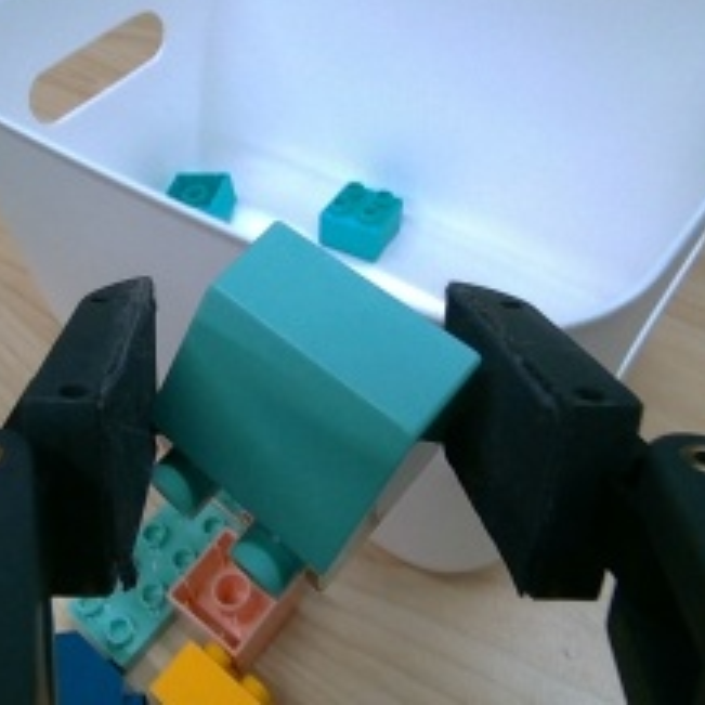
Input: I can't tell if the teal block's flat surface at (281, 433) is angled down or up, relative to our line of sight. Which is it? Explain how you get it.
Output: Normal (right, down, forward): x=-0.36, y=0.26, z=-0.89
Result: down
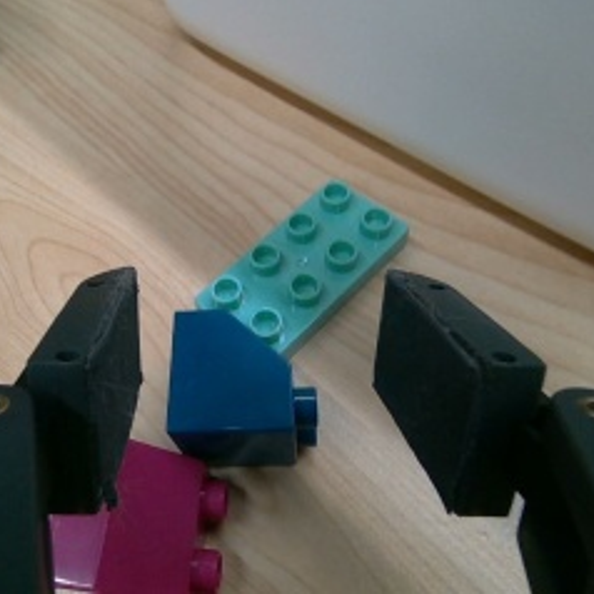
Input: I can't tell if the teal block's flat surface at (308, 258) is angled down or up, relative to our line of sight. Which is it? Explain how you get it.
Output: Normal (right, down, forward): x=0.05, y=-0.50, z=-0.87
Result: up
